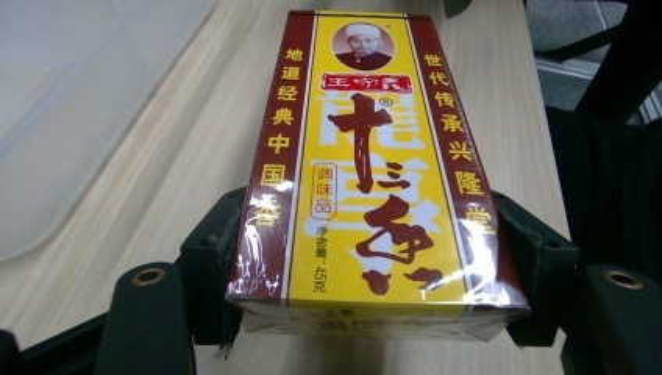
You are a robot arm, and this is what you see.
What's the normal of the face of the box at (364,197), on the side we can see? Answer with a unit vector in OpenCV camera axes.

[0.01, -0.58, -0.81]

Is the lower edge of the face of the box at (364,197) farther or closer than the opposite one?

Closer.

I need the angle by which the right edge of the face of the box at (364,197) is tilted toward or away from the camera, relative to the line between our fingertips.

Away by 1 deg.

